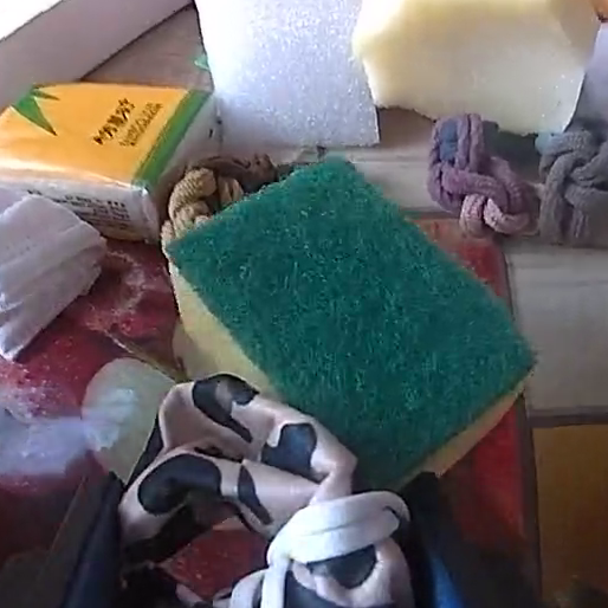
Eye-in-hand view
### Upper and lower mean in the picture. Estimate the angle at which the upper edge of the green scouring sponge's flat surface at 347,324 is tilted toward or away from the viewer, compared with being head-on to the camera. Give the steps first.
Normal (right, down, forward): (-0.02, -0.52, -0.85)
Result: away by 30 degrees

